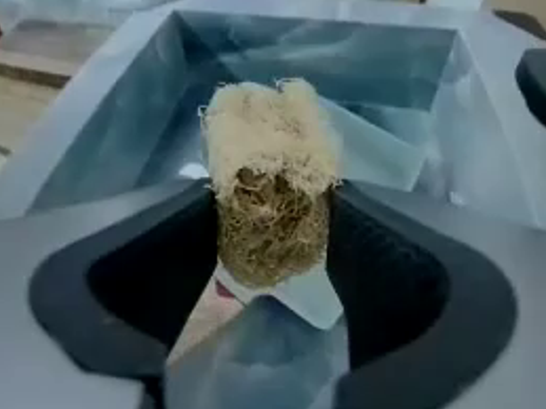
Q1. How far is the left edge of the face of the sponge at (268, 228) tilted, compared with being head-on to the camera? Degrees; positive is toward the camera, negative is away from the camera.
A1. 1

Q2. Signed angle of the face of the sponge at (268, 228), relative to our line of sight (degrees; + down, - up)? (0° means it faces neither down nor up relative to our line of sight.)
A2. 34

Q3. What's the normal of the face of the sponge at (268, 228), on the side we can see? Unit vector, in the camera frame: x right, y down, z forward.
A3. x=0.02, y=0.50, z=-0.87

